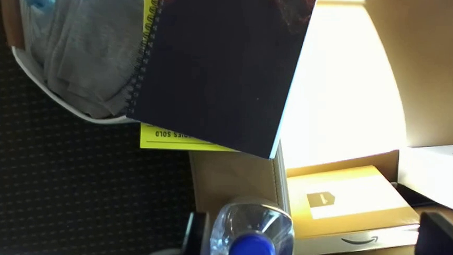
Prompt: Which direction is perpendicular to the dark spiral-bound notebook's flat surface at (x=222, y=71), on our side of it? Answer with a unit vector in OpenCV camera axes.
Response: [-0.06, -0.12, -0.99]

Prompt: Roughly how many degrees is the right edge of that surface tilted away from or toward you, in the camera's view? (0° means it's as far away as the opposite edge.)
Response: toward by 4 deg

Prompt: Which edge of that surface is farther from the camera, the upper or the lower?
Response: upper

